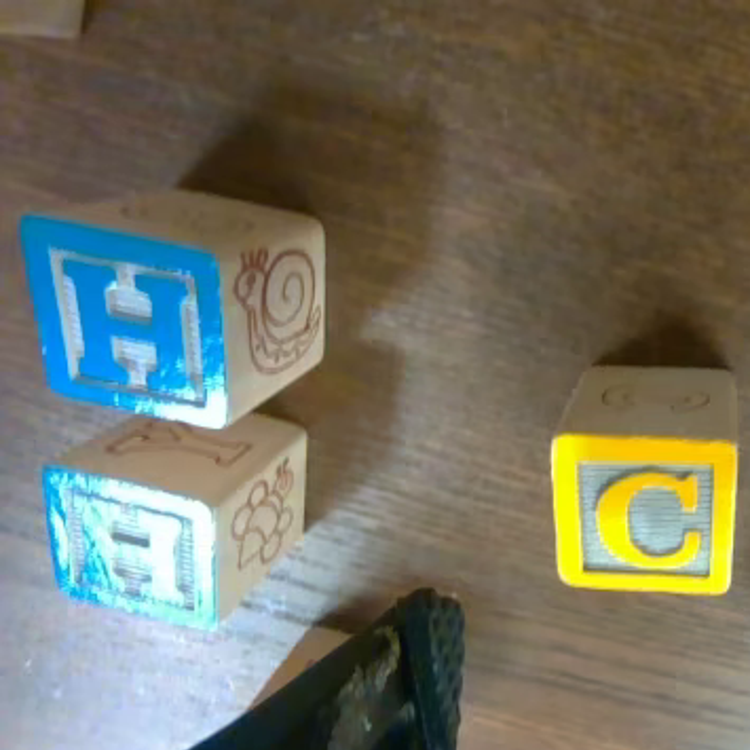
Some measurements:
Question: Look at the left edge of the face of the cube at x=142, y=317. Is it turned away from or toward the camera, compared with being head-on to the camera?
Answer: away from the camera

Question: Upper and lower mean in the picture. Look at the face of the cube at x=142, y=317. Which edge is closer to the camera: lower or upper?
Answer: the upper edge

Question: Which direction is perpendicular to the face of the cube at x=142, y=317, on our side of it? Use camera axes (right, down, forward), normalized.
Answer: x=-0.42, y=0.37, z=-0.83

